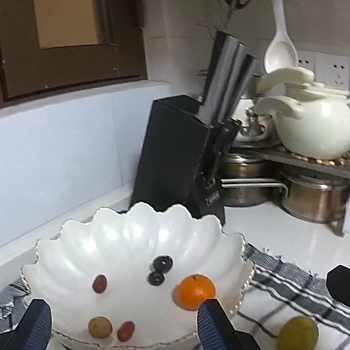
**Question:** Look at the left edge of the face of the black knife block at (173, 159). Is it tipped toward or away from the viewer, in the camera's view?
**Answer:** away

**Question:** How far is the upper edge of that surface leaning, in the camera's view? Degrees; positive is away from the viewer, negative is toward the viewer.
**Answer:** -17

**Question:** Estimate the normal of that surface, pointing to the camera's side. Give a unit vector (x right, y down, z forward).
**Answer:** (-0.58, 0.28, -0.76)

